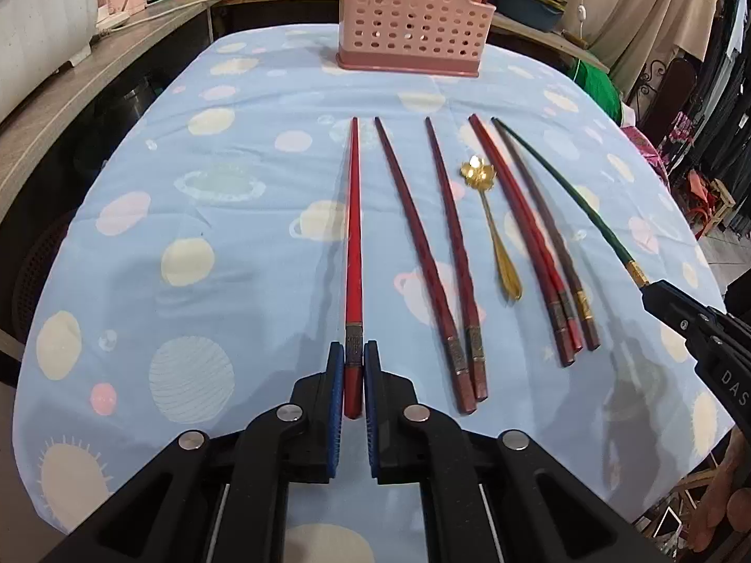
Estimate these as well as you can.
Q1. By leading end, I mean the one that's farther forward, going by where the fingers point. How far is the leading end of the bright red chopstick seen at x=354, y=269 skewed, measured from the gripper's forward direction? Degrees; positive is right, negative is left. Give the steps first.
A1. Ends: upper x=354, y=118; lower x=353, y=419
Axis, lower to upper (right, down, forward): x=-0.04, y=-0.77, z=0.64
Fingers: x=-0.08, y=-0.31, z=0.95
Result: 1

